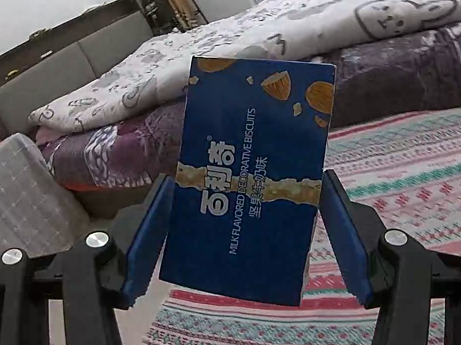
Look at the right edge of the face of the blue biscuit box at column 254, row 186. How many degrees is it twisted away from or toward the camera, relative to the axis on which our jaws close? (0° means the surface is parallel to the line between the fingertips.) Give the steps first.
Normal (right, down, forward): x=-0.25, y=0.01, z=-0.97
Line between the fingertips: x=1.00, y=0.01, z=-0.04
Result: toward the camera by 12 deg
